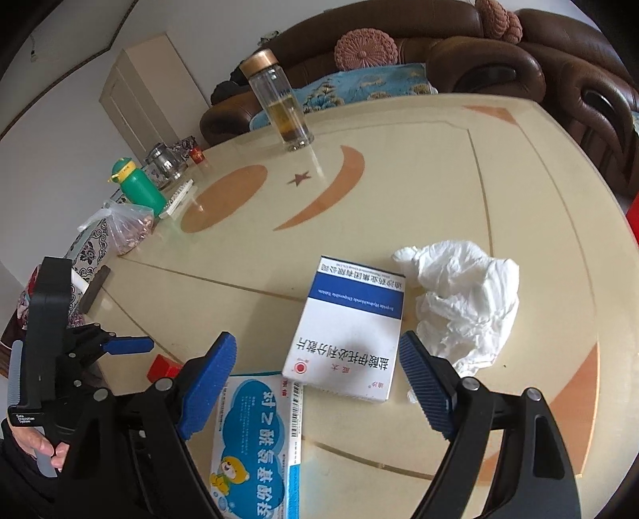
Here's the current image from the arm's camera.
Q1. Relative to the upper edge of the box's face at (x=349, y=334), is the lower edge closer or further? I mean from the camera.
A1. closer

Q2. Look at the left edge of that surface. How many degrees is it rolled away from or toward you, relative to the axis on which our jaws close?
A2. 0°

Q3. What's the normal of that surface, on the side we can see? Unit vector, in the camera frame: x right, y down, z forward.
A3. [0.01, -0.56, -0.83]

